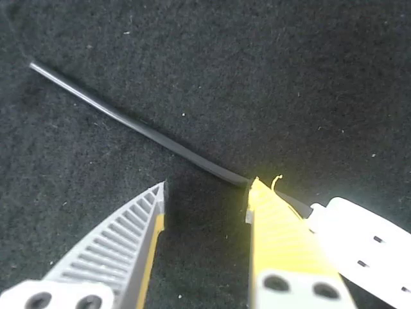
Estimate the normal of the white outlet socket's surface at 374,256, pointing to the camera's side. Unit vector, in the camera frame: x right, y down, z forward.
x=-0.06, y=0.06, z=-1.00
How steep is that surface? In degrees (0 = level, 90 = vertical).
10°
